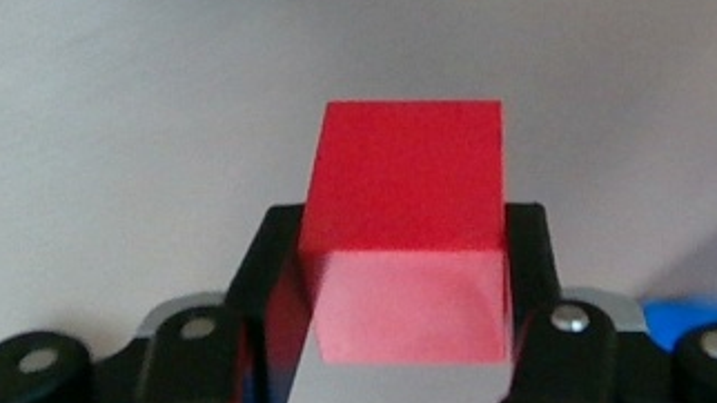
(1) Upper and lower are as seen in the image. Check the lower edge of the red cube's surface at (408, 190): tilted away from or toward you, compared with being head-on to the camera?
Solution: toward
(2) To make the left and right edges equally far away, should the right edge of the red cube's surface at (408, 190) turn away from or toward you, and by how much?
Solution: turn it away from me by 6 deg
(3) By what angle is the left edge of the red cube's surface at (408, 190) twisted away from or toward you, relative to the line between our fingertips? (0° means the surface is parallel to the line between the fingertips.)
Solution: away by 2 deg
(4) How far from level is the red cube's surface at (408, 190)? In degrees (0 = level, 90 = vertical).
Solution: 87 deg
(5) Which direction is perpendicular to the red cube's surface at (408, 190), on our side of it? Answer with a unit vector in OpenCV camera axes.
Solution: x=-0.12, y=-0.66, z=-0.74
